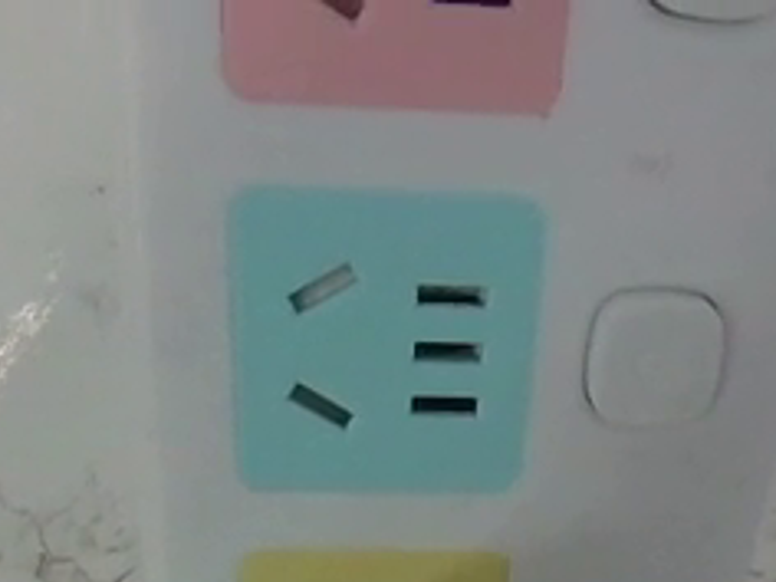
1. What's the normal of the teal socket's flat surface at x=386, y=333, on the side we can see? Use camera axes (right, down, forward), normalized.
(0.09, 0.29, -0.95)
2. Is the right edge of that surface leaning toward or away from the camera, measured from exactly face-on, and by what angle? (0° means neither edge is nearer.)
away from the camera by 5 degrees
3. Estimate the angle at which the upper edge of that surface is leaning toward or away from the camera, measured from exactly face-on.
toward the camera by 19 degrees
